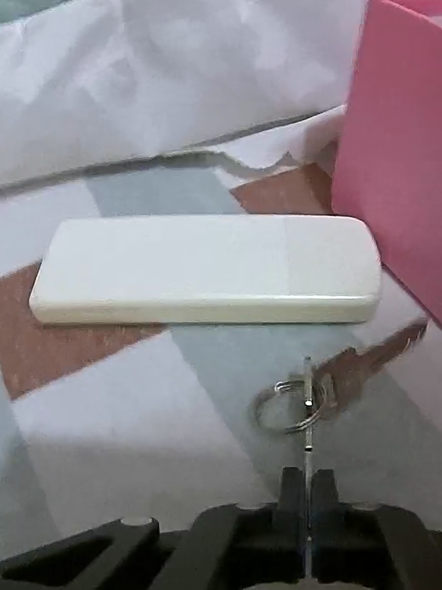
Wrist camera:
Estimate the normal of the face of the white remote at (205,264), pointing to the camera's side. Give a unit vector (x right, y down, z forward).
(-0.04, -0.62, -0.78)
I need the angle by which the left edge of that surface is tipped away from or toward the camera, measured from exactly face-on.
Away by 5°
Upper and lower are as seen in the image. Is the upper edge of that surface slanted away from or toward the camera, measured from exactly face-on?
Away
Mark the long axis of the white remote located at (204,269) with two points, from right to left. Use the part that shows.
(381,271) and (29,275)
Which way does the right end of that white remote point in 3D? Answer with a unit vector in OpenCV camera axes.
(1.00, 0.00, -0.04)
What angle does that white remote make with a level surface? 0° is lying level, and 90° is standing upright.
1°
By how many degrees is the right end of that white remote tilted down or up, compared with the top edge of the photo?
Up by 1°
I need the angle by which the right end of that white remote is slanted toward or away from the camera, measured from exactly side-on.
Toward by 5°
